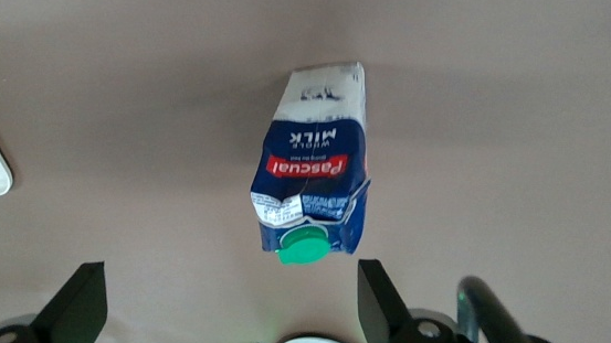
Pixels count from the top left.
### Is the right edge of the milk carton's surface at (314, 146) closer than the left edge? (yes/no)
yes

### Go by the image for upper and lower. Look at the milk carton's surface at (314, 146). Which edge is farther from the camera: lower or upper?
upper

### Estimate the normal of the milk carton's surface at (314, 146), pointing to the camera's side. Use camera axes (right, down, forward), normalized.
x=-0.10, y=-0.77, z=-0.62

